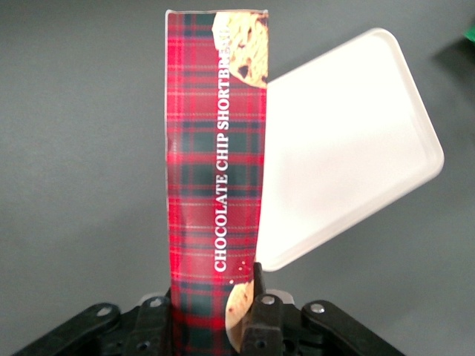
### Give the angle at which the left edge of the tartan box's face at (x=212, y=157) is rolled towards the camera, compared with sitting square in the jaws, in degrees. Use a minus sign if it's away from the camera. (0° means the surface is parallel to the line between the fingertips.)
0

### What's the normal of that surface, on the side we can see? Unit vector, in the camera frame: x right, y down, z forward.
x=-0.01, y=0.05, z=-1.00

